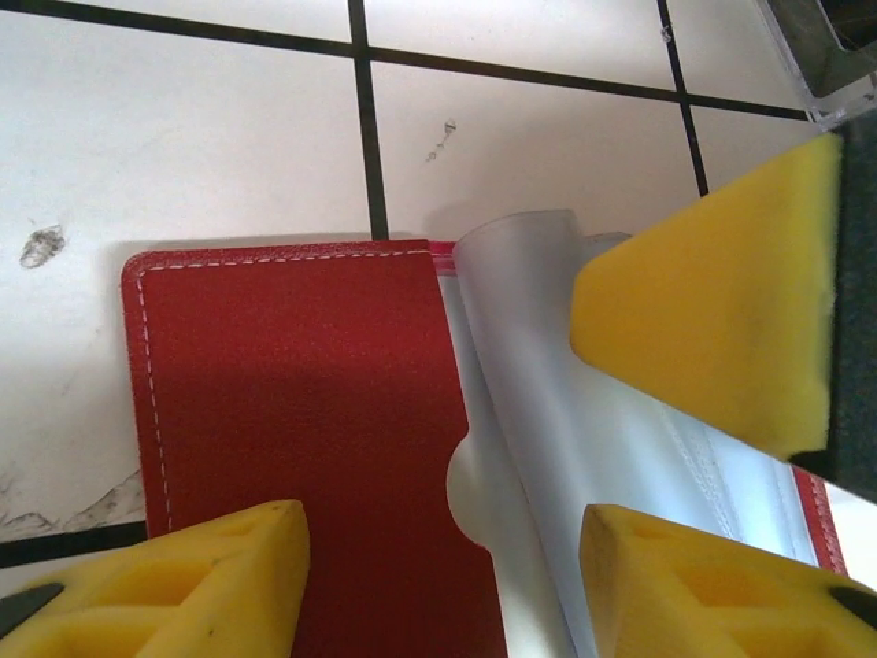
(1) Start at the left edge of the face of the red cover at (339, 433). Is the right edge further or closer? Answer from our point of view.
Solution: Further
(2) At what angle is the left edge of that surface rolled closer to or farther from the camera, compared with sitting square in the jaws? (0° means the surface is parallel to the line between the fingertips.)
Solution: Closer by 19 degrees
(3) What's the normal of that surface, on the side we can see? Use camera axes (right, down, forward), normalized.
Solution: x=0.33, y=-0.19, z=-0.93
